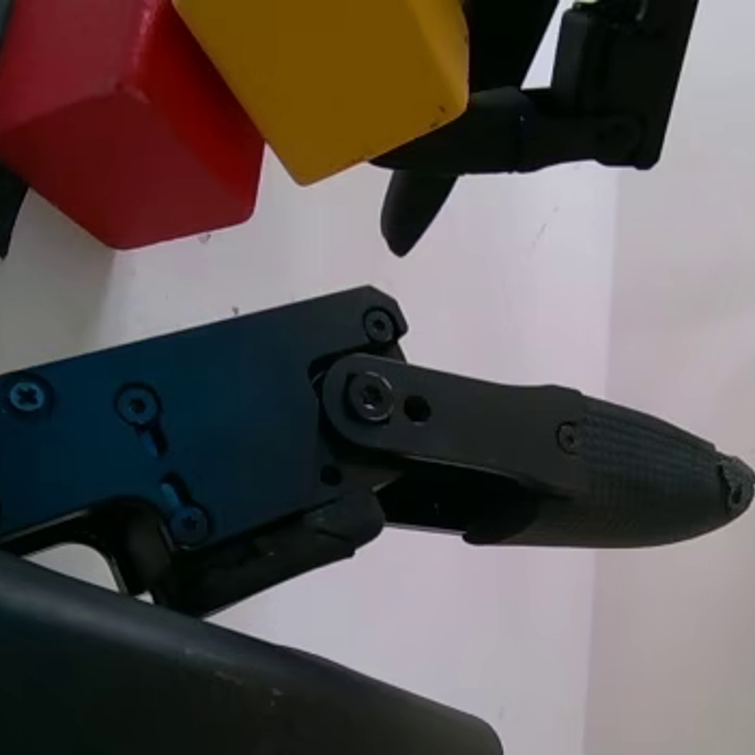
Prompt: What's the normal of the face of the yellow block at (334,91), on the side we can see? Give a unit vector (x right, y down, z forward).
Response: x=-0.06, y=0.70, z=-0.71

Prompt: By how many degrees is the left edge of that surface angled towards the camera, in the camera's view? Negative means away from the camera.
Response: -6

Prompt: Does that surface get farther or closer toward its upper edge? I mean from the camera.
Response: Closer.

